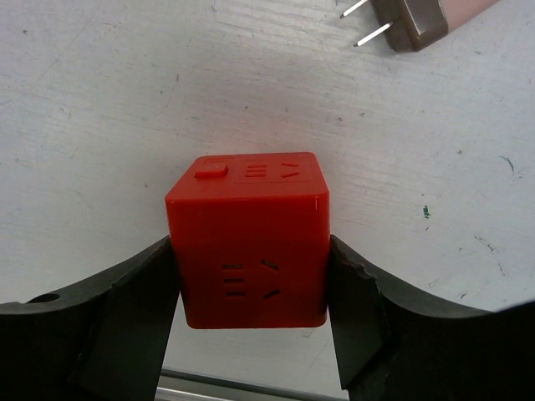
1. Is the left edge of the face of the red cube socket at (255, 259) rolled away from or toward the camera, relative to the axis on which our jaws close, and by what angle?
Away from the camera by 1 deg.
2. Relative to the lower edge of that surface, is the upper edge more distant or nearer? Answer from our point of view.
Nearer.
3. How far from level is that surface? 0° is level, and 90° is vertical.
1 deg.
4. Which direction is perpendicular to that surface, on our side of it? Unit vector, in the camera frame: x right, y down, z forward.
(-0.02, 0.38, -0.93)
